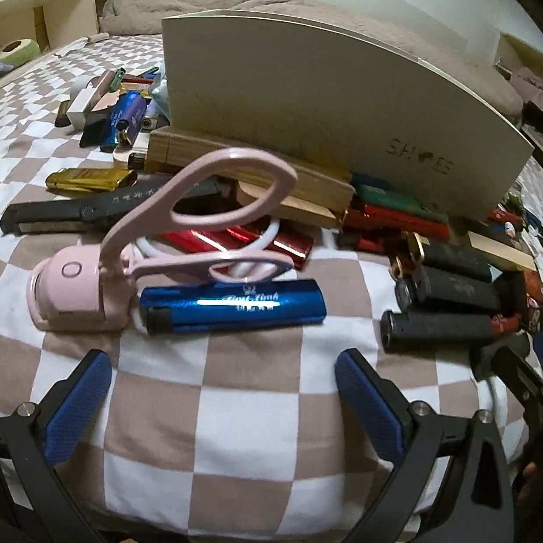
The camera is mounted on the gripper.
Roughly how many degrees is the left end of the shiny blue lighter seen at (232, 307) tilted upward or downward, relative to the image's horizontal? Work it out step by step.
Ends: left (140, 311); right (325, 300)
Result: down by 3 degrees

